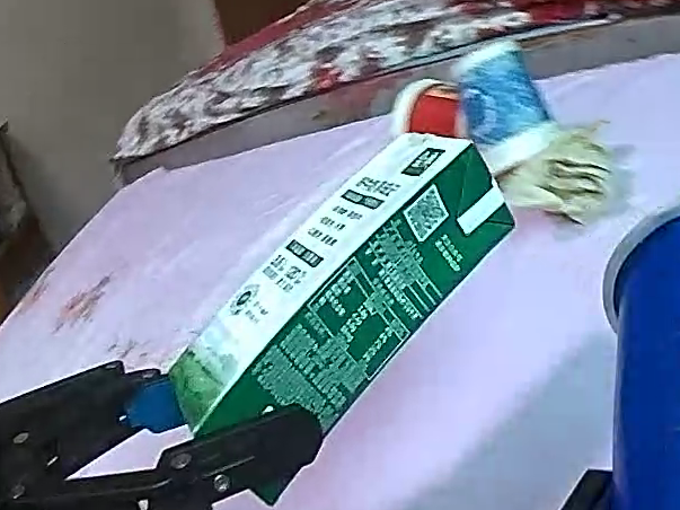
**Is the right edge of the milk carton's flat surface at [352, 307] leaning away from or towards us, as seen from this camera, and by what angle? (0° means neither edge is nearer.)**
away from us by 24°

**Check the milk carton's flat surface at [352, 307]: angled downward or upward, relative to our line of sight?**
downward

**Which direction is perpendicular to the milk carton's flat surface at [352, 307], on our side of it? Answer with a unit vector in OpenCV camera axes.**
(0.38, 0.21, -0.90)

